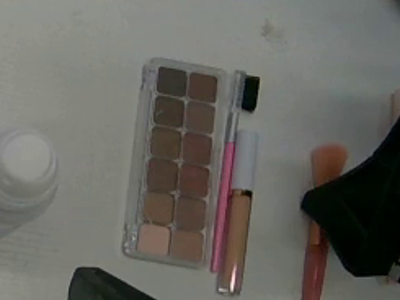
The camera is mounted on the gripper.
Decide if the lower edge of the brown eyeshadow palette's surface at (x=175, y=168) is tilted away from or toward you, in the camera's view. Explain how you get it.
Normal (right, down, forward): (0.43, -0.24, -0.87)
Result: toward
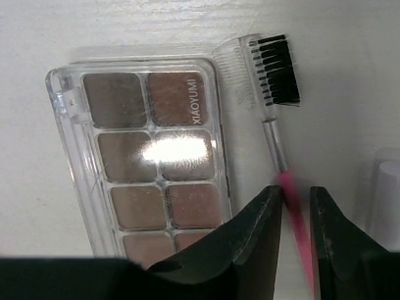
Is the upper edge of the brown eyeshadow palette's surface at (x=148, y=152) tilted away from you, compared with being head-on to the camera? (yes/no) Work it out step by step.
Normal (right, down, forward): (-0.22, 0.39, -0.90)
Result: no
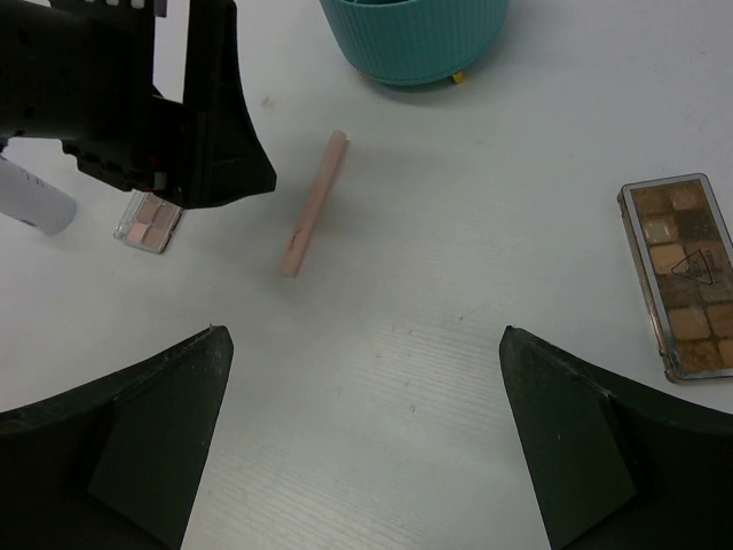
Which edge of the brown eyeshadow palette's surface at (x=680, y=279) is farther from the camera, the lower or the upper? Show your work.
Normal (right, down, forward): (-0.24, -0.33, -0.91)
Result: upper
